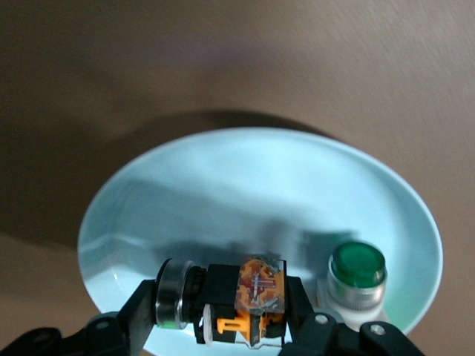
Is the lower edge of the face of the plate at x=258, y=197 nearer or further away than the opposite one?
Further away.
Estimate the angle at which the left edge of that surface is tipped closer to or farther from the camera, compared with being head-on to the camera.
0 degrees.
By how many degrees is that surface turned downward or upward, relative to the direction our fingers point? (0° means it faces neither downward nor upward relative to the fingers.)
28 degrees down.
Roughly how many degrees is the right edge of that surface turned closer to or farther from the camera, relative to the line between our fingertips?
3 degrees closer.
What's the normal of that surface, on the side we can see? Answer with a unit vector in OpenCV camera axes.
(-0.06, 0.54, -0.84)
